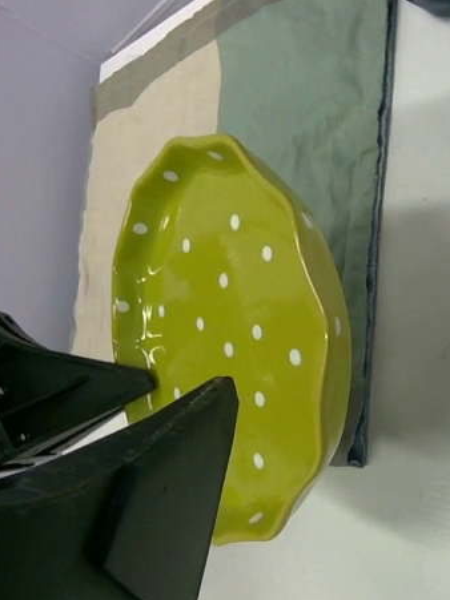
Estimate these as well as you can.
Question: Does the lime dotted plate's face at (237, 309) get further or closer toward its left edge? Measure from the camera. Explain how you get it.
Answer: Normal (right, down, forward): x=-0.85, y=0.05, z=-0.53
Result: Further

